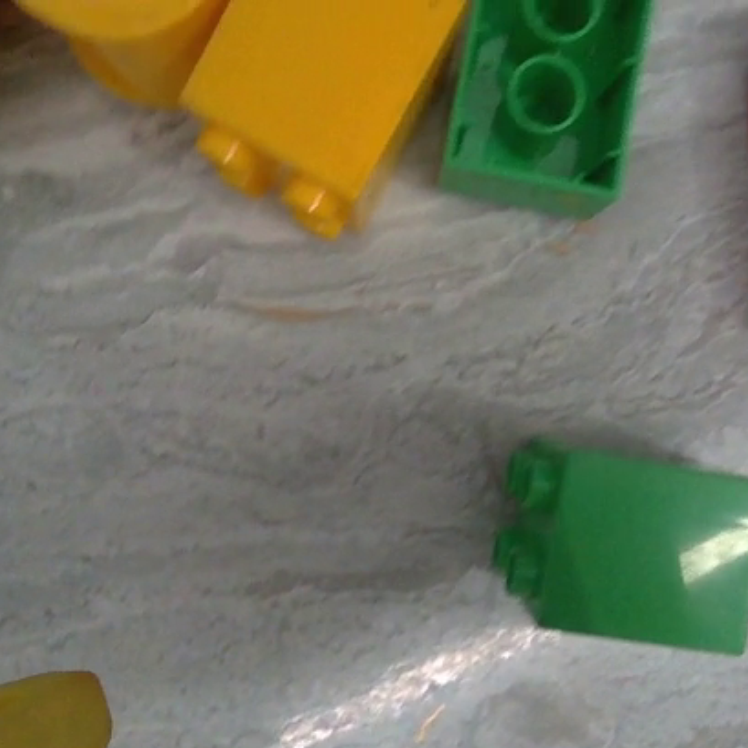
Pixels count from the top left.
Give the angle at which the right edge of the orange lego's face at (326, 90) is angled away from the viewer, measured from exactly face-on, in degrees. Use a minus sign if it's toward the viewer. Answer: -4
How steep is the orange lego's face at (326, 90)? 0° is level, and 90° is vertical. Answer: 2 degrees
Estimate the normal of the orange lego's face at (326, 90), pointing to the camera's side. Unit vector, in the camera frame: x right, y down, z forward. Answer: (-0.01, 0.03, -1.00)
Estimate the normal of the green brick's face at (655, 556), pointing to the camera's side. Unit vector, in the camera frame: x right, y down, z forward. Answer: (-0.05, -0.03, -1.00)
